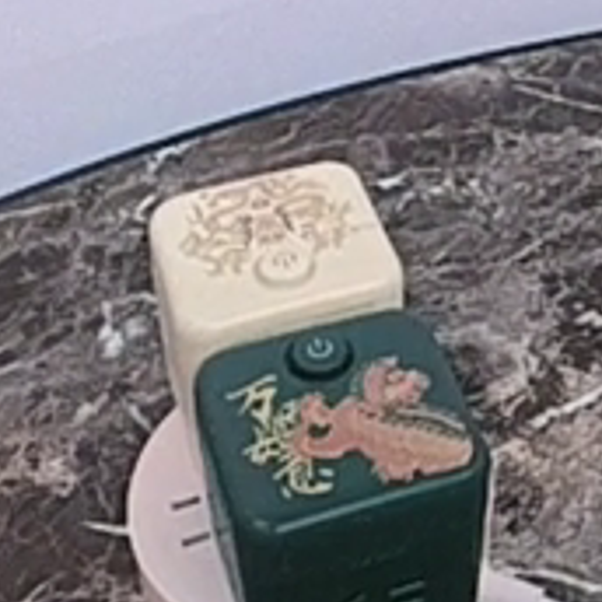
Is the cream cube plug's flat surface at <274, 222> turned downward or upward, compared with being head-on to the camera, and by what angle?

upward by 53 degrees

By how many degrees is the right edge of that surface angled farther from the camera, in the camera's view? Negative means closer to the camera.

-5

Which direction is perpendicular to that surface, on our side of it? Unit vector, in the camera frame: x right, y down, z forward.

[-0.05, -0.76, -0.65]

